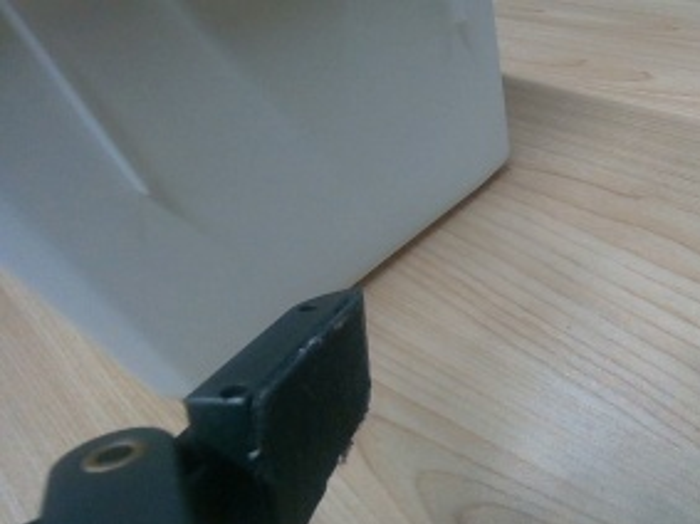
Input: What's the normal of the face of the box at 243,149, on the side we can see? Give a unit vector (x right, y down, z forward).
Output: x=0.57, y=0.40, z=-0.71
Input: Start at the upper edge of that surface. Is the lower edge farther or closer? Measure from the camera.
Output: Farther.
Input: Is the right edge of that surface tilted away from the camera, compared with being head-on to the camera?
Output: Yes.
